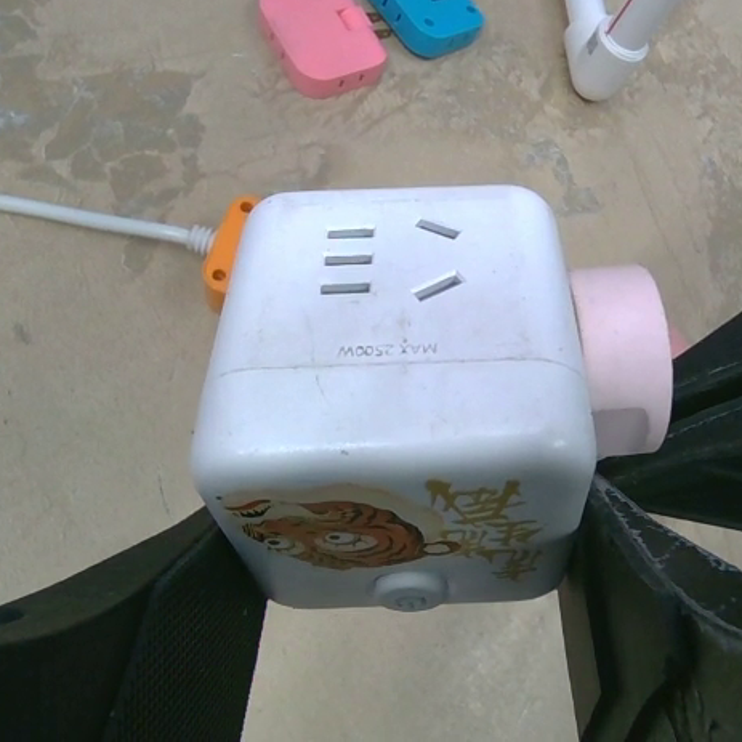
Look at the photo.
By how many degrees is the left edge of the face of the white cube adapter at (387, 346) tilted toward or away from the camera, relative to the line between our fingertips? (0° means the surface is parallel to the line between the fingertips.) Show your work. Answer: Normal (right, down, forward): x=-0.10, y=-0.55, z=-0.83
Line between the fingertips: x=0.99, y=0.01, z=-0.12
Result: 0°
